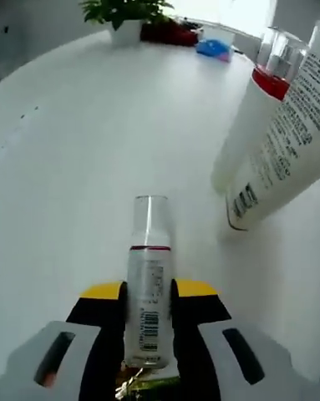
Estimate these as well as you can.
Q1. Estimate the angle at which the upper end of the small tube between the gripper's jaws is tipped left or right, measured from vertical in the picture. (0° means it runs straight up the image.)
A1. right by 1°

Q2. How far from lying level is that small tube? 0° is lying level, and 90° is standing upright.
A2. 9°

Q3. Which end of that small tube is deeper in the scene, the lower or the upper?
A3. upper

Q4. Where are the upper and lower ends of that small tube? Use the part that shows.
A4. (151, 195) and (149, 368)

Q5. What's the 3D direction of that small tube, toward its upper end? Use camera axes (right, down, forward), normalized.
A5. (-0.03, -0.79, 0.61)

